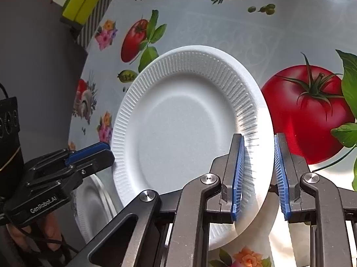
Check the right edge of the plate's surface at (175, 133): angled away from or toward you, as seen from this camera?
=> toward me
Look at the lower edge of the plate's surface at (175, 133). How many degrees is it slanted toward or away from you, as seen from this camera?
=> toward me by 8°
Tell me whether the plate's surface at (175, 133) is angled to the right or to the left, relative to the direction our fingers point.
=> to the left
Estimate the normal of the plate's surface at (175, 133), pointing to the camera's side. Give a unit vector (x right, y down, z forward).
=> x=-0.67, y=-0.10, z=-0.74
